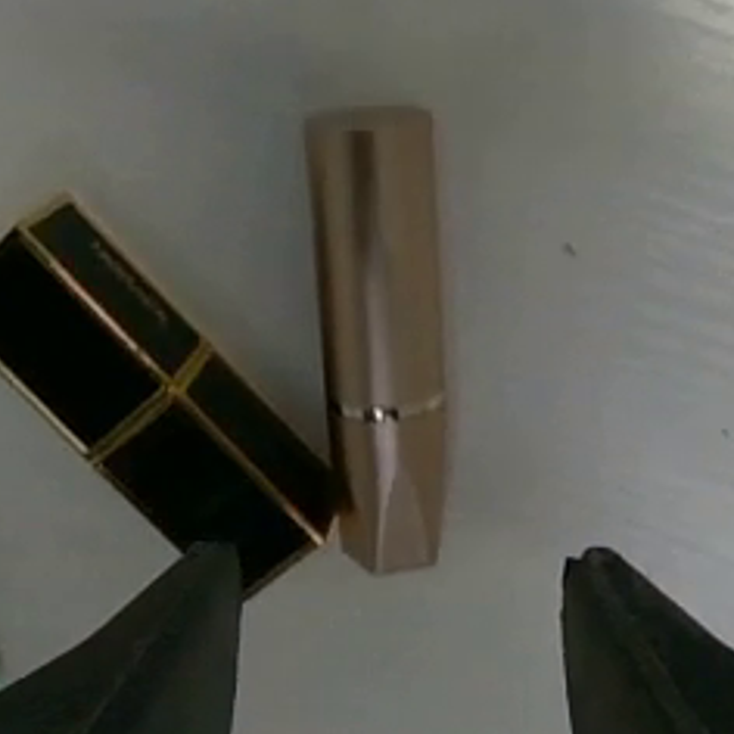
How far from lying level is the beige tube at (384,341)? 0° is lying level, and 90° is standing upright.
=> 0°
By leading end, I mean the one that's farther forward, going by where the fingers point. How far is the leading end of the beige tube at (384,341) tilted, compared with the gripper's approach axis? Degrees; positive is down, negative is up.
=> -63
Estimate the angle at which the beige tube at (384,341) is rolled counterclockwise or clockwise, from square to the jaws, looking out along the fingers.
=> Counterclockwise by 3°
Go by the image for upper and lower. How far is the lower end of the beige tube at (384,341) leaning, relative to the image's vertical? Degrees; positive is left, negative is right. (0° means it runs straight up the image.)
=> -3
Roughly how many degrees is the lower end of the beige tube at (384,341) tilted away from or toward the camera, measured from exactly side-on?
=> Away by 20°
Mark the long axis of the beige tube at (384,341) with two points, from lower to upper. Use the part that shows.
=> (397,570) and (371,109)
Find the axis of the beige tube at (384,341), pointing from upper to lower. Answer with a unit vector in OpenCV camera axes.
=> (0.06, 0.93, 0.36)
